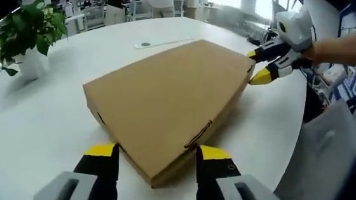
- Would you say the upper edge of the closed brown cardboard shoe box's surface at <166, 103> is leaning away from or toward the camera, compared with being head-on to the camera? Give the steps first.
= Normal (right, down, forward): x=0.11, y=-0.71, z=-0.70
Result: away from the camera
